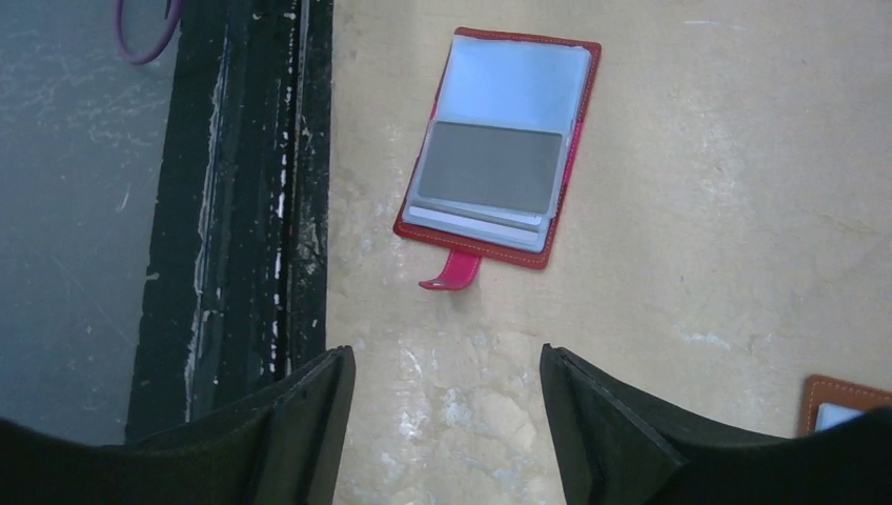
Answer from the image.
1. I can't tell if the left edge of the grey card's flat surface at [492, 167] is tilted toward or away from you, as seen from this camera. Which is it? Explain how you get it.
Normal (right, down, forward): (-0.24, -0.25, -0.94)
Result: away
